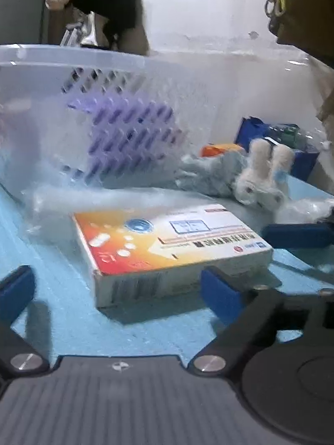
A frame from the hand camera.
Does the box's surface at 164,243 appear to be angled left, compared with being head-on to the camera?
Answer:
no
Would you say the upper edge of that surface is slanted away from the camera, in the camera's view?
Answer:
yes
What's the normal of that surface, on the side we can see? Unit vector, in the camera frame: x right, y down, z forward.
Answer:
[0.19, -0.86, -0.48]
